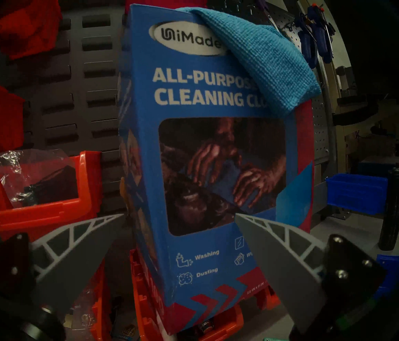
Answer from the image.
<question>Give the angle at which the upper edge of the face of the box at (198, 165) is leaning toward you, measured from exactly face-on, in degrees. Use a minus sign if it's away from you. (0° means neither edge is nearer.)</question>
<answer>4</answer>
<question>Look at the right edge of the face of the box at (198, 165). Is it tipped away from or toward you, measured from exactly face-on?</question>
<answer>Away</answer>
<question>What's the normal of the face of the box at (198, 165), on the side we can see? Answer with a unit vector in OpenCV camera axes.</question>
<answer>[0.48, 0.10, -0.87]</answer>
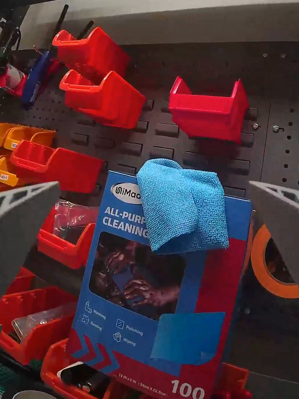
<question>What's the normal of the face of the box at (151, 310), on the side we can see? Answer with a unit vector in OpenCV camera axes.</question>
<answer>[-0.38, -0.05, -0.92]</answer>
